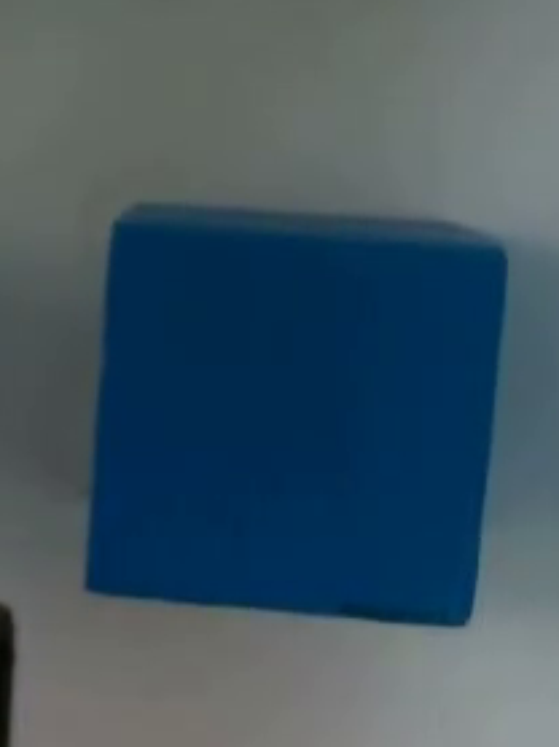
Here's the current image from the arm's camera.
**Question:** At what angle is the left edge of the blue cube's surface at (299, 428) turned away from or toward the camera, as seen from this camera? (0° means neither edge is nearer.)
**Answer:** toward the camera by 2 degrees

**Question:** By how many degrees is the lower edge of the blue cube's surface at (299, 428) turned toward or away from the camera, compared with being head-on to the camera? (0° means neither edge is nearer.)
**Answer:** away from the camera by 8 degrees

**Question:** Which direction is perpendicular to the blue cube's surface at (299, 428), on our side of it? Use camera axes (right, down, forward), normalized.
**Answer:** (0.02, 0.10, -0.99)

